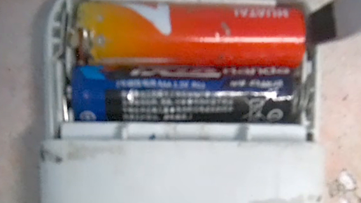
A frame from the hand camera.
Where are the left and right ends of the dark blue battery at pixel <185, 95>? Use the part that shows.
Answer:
<70, 96> and <301, 95>
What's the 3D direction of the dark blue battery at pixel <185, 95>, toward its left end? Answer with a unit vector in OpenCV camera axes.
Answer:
[-1.00, 0.01, -0.07]
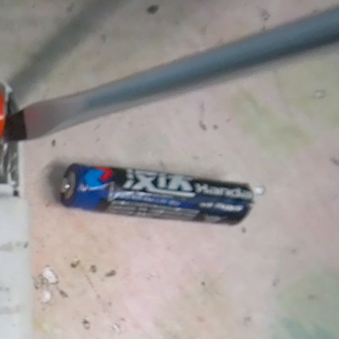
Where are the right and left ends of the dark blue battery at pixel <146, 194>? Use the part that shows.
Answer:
<251, 207> and <61, 183>
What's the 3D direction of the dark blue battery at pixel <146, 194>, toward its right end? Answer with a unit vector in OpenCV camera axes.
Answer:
[0.83, 0.18, 0.53]
